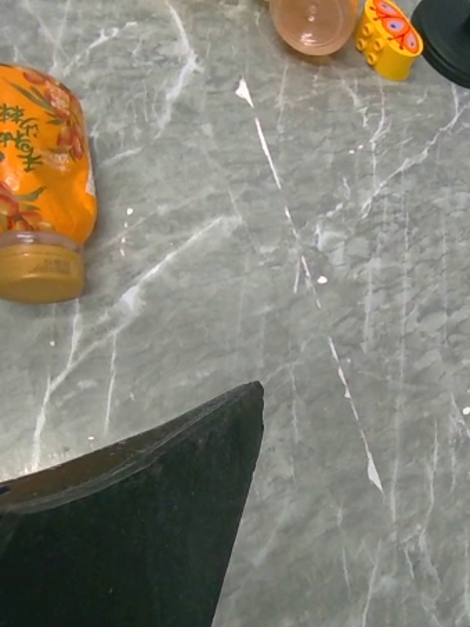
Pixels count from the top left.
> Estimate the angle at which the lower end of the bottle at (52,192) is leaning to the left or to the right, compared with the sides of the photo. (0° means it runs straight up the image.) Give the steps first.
Ends: lower (51,302); upper (53,73)
Result: Left by 1°
